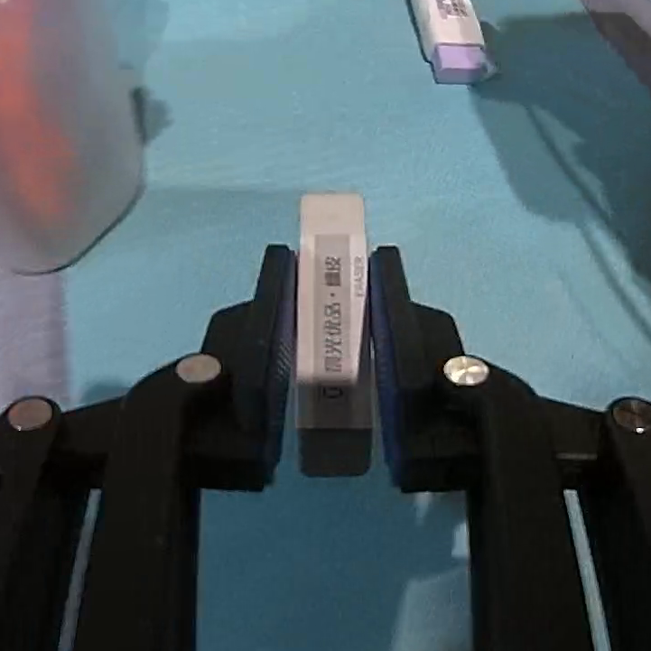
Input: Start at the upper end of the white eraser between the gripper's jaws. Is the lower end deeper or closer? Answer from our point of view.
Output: closer
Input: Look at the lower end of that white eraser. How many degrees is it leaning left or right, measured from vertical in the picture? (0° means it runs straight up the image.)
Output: 1° right
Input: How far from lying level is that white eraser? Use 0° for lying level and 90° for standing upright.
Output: 3°
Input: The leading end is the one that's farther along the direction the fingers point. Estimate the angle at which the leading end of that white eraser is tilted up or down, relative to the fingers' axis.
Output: 39° up
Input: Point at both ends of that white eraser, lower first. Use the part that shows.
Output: (x=336, y=475) and (x=331, y=193)
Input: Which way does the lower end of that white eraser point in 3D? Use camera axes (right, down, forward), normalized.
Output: x=0.01, y=0.97, z=-0.26
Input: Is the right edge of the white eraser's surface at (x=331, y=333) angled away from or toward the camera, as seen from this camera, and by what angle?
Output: 3° away from the camera
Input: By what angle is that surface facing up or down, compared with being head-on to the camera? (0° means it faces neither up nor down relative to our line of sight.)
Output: 13° up
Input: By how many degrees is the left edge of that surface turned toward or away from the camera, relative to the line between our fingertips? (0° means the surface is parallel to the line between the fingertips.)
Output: 2° toward the camera
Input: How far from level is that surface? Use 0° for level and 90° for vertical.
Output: 5°
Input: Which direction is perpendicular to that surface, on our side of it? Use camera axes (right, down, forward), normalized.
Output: x=0.04, y=-0.25, z=-0.97
